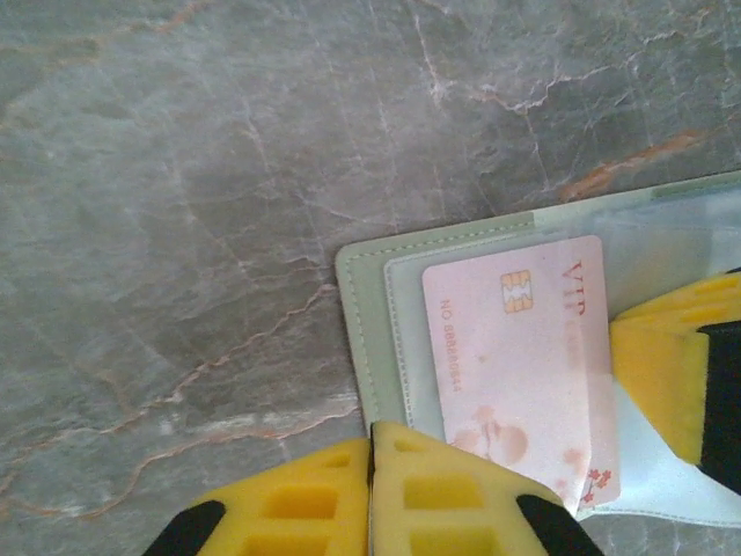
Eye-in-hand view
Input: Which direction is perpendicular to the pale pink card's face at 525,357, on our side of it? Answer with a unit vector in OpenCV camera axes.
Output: (0.18, 0.07, -0.98)
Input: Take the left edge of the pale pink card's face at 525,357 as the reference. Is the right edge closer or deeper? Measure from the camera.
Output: deeper
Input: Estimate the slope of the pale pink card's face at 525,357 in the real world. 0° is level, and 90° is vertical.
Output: 6°
